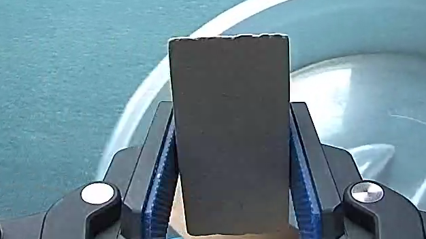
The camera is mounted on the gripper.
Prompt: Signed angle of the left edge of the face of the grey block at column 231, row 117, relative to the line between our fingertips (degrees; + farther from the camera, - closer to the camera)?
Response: -2

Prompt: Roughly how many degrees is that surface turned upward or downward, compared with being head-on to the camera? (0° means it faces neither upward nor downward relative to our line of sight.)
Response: Downward by 12°

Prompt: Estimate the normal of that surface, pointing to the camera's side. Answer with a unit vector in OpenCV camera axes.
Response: (-0.01, 0.21, -0.98)

